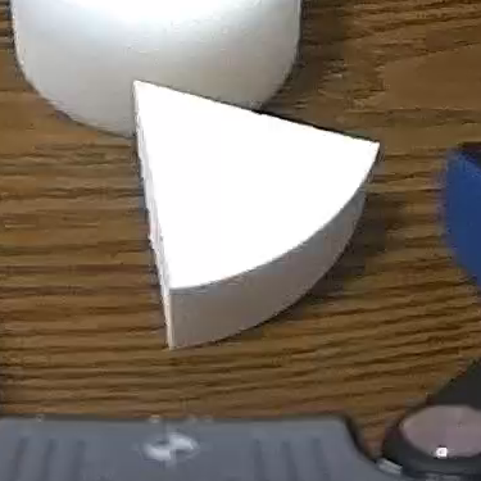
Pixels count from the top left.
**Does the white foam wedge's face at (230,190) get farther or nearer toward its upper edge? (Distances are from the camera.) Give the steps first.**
Normal (right, down, forward): (0.05, -0.53, -0.85)
Result: farther

